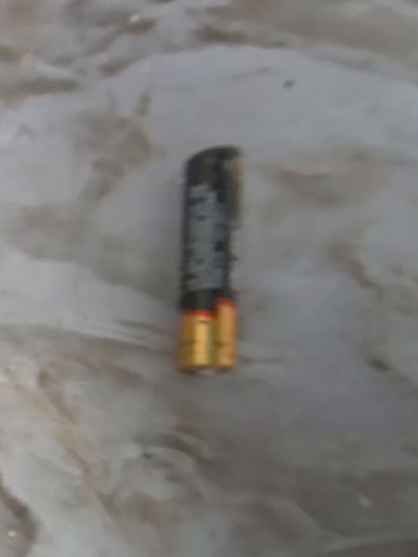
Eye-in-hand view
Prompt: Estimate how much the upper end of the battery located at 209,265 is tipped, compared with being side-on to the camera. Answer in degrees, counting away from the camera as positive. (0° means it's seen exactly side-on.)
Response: 19

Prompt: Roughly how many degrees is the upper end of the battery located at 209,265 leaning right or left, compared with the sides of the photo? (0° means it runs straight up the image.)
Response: right by 1 degree

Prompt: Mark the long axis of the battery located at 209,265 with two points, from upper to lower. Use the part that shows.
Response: 211,147 and 207,372

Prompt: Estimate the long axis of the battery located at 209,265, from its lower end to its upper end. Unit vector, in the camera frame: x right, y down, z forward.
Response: (-0.06, -0.95, 0.31)

